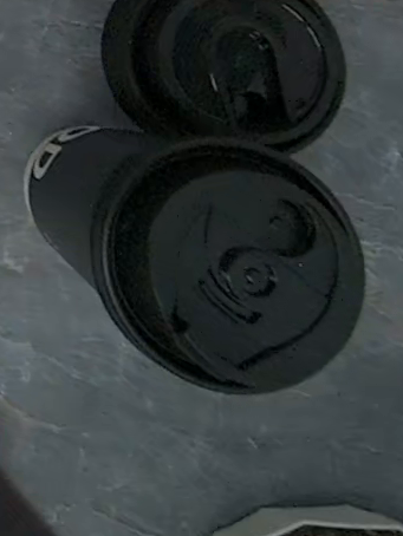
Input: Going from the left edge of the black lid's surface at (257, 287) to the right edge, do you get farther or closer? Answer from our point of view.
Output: farther
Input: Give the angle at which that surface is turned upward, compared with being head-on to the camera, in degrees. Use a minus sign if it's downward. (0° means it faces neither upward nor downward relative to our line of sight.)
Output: -14
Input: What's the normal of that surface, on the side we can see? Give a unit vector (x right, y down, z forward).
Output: x=0.50, y=0.20, z=-0.84
